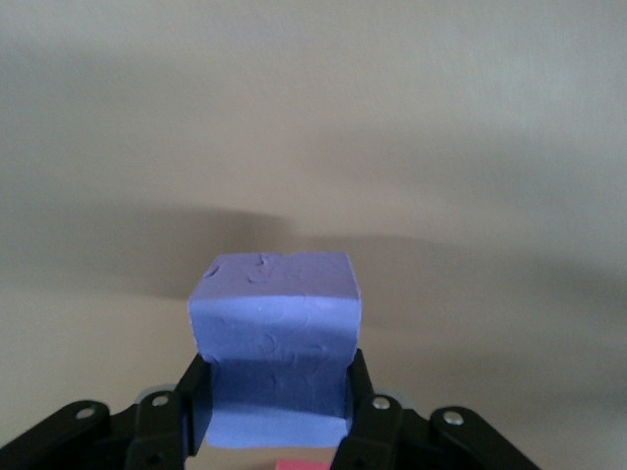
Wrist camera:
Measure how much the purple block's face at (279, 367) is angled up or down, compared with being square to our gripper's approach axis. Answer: 11° down
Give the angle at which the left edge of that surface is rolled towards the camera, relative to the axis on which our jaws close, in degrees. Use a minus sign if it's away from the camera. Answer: -2
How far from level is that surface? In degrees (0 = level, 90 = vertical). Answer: 7°
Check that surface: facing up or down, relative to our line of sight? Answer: Down
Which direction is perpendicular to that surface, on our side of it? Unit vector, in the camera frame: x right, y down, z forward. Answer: (-0.02, 0.28, -0.96)
